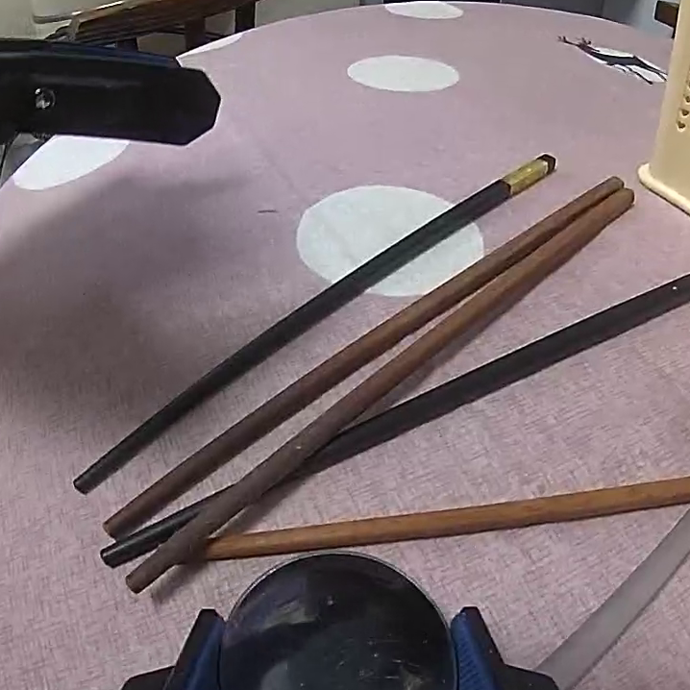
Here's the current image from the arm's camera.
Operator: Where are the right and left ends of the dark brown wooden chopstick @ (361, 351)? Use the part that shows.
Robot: (621, 185) and (107, 533)
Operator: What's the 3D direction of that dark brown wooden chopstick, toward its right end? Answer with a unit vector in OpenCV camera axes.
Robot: [0.74, -0.50, 0.46]
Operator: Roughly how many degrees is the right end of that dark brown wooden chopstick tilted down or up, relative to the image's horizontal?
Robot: Up by 34°.
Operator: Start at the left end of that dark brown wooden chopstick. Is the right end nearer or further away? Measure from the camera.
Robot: Further away.
